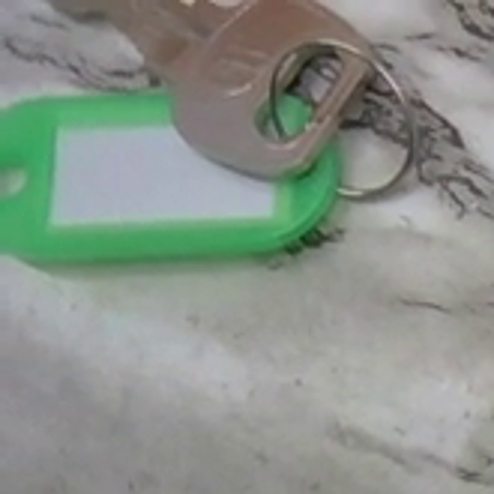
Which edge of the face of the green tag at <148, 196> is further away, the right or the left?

The left edge.

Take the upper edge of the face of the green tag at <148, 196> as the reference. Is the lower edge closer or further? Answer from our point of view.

Closer.

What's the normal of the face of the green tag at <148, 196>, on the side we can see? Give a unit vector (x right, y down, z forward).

(-0.53, -0.38, -0.76)

